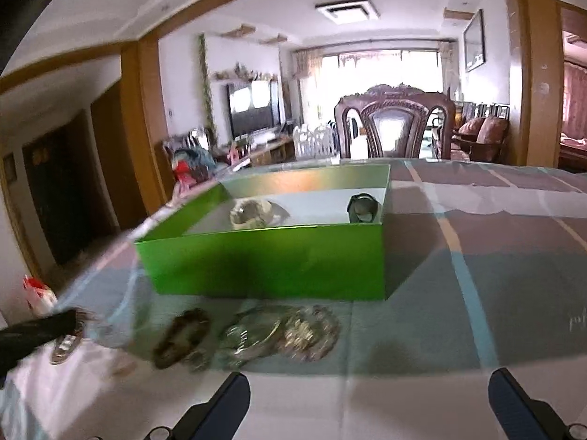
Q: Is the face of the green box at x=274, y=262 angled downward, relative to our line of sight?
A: yes
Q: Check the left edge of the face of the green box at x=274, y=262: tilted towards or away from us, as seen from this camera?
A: away from us
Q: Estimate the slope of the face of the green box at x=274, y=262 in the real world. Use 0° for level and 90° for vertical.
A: 89°
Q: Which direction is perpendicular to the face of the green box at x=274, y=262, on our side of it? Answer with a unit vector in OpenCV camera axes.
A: [-0.30, 0.43, -0.85]
